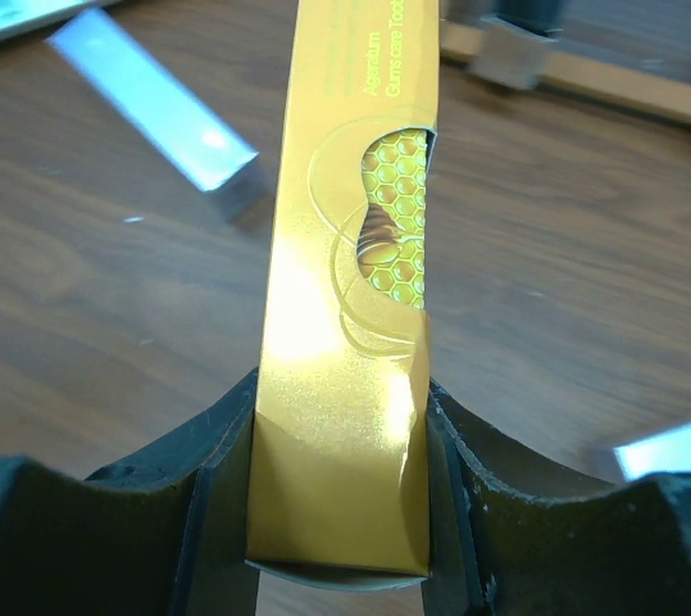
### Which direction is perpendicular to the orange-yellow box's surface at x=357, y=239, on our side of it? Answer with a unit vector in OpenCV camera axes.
x=0.04, y=-0.28, z=-0.96

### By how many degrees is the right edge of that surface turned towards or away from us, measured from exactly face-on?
4 degrees away.

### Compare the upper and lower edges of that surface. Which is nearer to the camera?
Lower.

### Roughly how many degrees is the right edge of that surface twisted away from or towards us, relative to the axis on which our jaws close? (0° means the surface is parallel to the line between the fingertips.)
2 degrees away.

